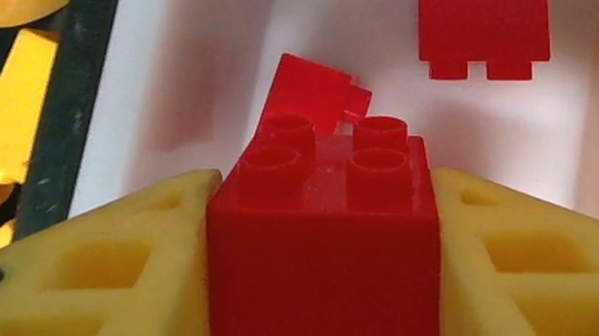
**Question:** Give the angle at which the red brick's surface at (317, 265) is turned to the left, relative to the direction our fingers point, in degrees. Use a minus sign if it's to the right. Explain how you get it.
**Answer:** Normal (right, down, forward): x=-0.07, y=0.36, z=-0.93
Fingers: x=0.01, y=-0.68, z=0.73
Result: 3

